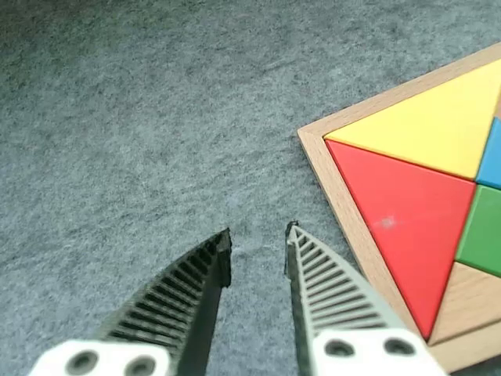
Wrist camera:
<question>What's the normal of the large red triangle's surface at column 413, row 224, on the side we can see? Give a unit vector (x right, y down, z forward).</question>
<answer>x=-0.26, y=-0.36, z=-0.90</answer>
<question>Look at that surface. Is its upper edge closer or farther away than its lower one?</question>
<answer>farther away</answer>
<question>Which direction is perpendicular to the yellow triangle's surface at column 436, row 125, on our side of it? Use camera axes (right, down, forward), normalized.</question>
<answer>x=-0.25, y=-0.38, z=-0.89</answer>
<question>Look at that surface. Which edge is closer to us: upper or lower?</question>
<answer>lower</answer>
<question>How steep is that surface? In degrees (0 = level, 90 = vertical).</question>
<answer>1 degree</answer>
